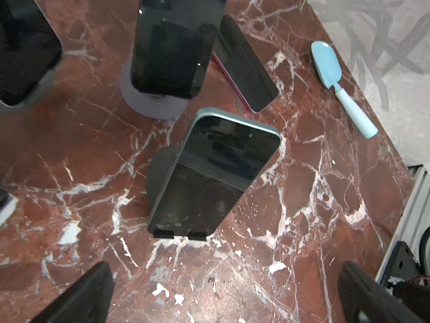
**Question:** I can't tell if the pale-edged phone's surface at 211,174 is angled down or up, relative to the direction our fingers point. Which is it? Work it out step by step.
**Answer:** Normal (right, down, forward): x=0.13, y=0.73, z=-0.67
Fingers: x=0.04, y=-0.52, z=0.85
Result: Down

